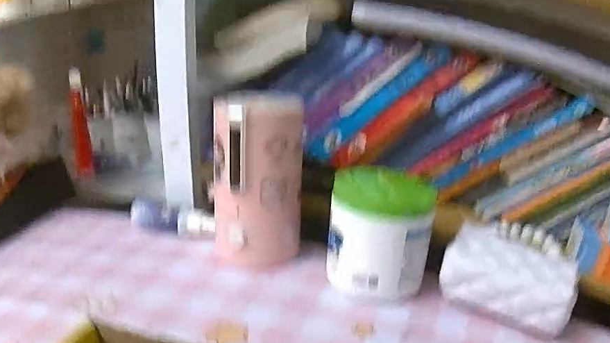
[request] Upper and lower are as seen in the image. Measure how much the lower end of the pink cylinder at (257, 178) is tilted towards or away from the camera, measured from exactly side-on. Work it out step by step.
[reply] Ends: lower (251, 266); upper (264, 92)
Axis, upper to lower (right, down, forward): [-0.11, 0.95, 0.29]
Result: 18° away from the camera
